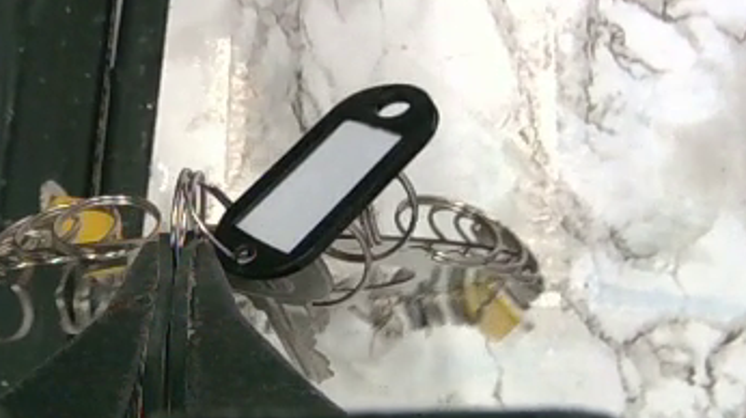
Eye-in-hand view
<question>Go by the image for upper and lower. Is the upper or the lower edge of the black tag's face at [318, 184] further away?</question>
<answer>The upper edge.</answer>
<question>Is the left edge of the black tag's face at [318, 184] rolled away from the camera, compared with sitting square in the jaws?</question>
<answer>Yep.</answer>
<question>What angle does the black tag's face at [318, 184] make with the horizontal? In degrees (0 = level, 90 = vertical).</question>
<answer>29 deg.</answer>
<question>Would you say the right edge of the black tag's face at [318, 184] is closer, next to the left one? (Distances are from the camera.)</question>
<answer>Yep.</answer>
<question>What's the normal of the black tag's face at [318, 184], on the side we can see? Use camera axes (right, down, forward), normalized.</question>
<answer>[-0.11, -0.63, -0.77]</answer>
